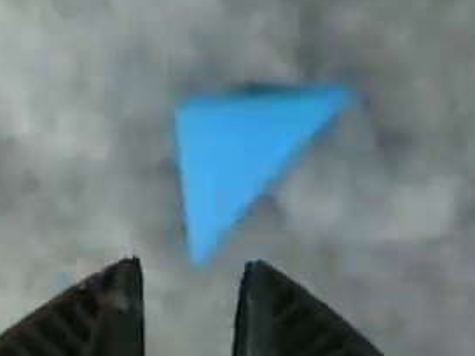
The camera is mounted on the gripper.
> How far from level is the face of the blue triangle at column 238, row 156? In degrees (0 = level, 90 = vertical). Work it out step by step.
Normal (right, down, forward): (-0.03, 0.35, -0.94)
Up: (0.02, 0.37, -0.93)
Result: 3°
